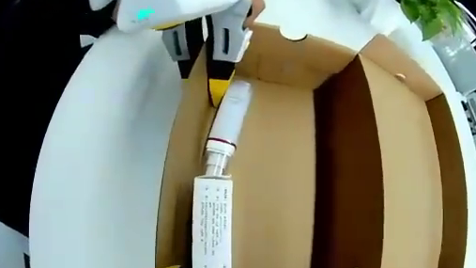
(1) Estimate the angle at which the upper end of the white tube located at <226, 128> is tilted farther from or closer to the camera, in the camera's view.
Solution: Farther from the camera by 24 deg
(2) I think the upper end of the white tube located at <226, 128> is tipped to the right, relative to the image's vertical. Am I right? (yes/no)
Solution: Yes
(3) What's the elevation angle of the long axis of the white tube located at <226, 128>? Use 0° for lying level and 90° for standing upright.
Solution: 4 deg
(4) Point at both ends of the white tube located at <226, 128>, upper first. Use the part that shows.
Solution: <244, 81> and <211, 176>
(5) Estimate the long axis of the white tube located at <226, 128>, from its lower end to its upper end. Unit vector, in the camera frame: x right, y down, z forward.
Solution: (0.27, -0.89, 0.37)
